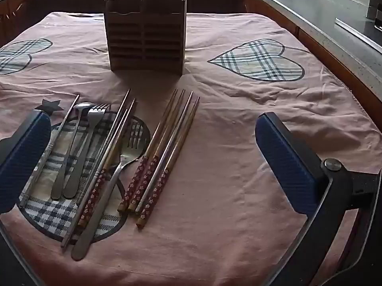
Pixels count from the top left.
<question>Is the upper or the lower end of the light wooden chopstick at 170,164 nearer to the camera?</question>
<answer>lower</answer>
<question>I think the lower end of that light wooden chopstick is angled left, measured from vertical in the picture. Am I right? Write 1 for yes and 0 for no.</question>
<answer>1</answer>
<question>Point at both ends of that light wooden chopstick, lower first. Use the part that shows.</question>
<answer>137,228 and 199,97</answer>
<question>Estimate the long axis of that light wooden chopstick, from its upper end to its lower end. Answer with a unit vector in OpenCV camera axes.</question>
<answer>(-0.25, 0.68, -0.69)</answer>
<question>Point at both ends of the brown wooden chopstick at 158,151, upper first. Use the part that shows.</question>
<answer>184,90 and 130,211</answer>
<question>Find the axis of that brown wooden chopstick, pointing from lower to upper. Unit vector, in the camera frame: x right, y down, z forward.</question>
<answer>(0.20, -0.69, 0.69)</answer>
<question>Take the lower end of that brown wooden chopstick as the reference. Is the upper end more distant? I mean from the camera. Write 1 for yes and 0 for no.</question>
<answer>1</answer>
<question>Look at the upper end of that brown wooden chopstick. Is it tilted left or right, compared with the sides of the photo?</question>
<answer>right</answer>
